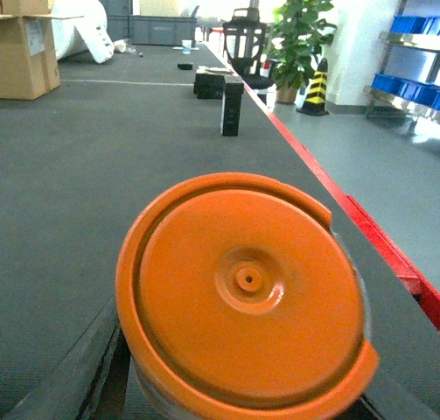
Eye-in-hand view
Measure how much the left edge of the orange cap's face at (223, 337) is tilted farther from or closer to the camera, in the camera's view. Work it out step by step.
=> Normal (right, down, forward): x=0.13, y=-0.16, z=-0.98
Result: closer to the camera by 8 deg
